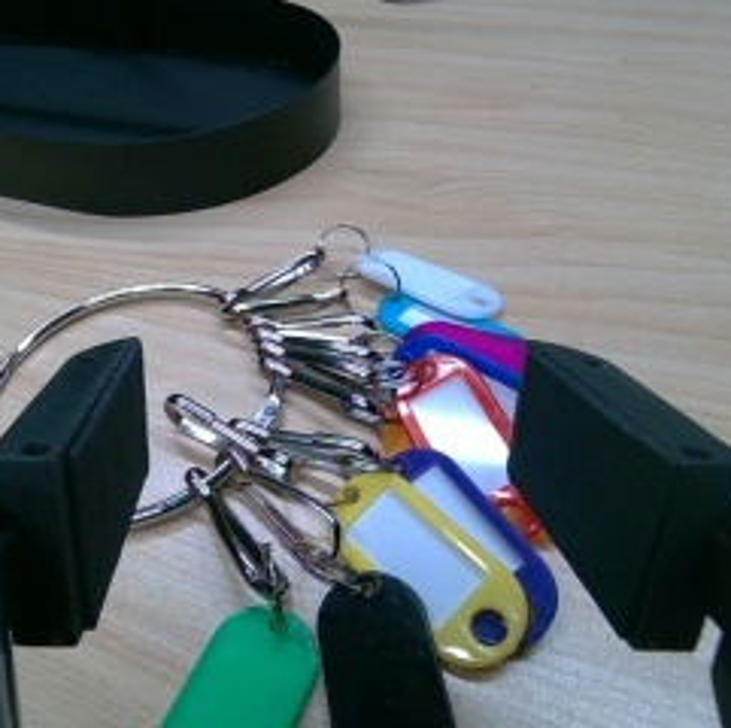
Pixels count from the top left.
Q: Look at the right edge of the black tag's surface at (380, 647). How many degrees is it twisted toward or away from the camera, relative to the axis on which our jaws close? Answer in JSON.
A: {"direction": "toward", "degrees": 8}
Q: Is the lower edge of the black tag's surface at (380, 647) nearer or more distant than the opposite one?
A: Nearer
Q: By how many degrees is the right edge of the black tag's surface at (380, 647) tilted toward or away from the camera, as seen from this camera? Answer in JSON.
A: {"direction": "none", "degrees": 0}
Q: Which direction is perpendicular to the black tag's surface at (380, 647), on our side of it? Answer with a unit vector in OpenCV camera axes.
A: (-0.03, -0.67, -0.74)
